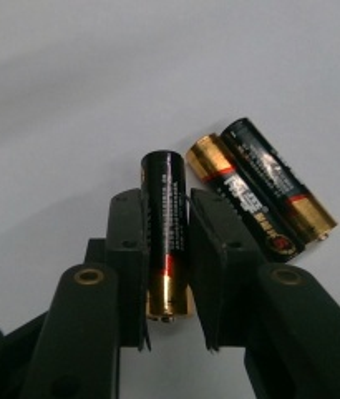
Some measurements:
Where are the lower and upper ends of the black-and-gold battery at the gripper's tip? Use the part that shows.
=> 170,321 and 162,151
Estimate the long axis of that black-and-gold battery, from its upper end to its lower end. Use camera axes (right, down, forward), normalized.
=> [0.05, 0.95, -0.30]
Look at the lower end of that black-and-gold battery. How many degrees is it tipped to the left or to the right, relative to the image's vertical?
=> To the right by 3 degrees.
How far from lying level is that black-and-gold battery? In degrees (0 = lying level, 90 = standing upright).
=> 6 degrees.
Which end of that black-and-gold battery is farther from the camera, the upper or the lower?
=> The upper end.
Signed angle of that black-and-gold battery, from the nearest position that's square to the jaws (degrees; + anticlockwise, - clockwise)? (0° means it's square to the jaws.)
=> 1
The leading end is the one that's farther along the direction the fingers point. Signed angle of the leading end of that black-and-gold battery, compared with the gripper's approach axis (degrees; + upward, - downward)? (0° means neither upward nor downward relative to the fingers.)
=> 55
